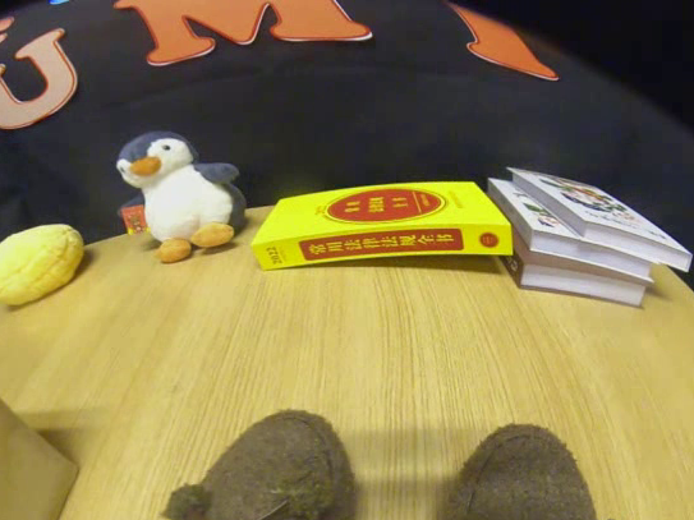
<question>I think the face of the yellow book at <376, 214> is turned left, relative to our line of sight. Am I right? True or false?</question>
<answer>true</answer>
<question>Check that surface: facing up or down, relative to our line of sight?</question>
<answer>up</answer>
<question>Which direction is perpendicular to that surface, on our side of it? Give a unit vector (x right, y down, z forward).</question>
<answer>x=-0.22, y=-0.86, z=-0.46</answer>
